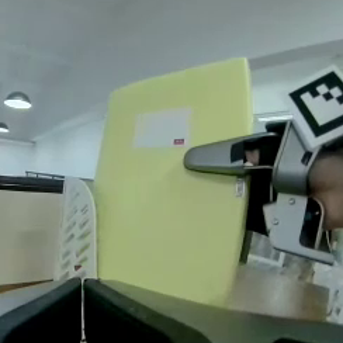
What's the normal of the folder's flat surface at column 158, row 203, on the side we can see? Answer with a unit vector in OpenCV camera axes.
x=-0.42, y=-0.28, z=-0.86

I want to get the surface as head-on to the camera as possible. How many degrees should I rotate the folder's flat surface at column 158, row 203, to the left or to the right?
turn it 28 degrees to the right

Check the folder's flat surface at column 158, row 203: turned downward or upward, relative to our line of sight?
upward

